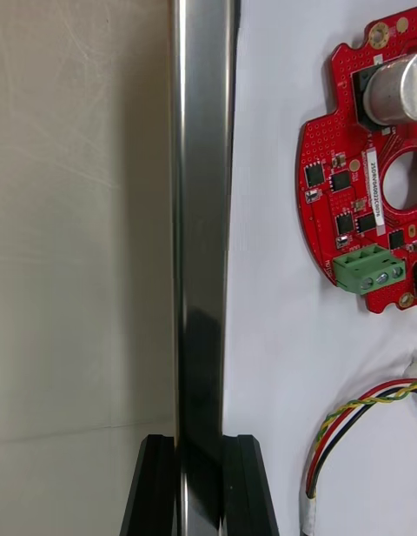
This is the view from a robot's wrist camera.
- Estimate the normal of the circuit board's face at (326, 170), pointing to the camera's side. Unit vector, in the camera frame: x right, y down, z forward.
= (0.15, 0.24, -0.96)
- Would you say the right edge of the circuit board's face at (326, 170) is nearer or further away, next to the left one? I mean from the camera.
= Further away.
